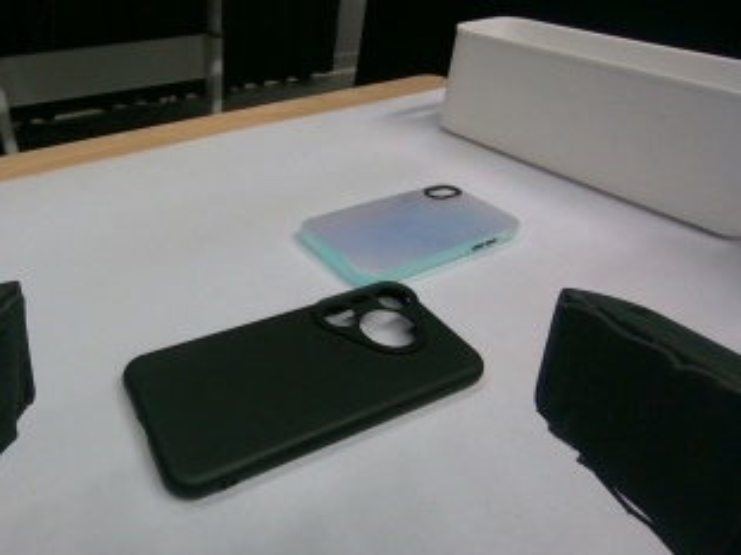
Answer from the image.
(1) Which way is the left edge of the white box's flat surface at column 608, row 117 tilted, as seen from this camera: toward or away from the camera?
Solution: Away.
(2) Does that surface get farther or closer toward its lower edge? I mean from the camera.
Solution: Farther.
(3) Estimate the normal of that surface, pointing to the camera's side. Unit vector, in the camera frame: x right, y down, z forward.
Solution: [-0.67, 0.38, -0.64]
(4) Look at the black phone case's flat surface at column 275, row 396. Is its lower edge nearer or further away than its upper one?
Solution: Nearer.
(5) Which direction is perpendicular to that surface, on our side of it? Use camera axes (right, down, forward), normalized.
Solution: [0.19, -0.79, -0.58]
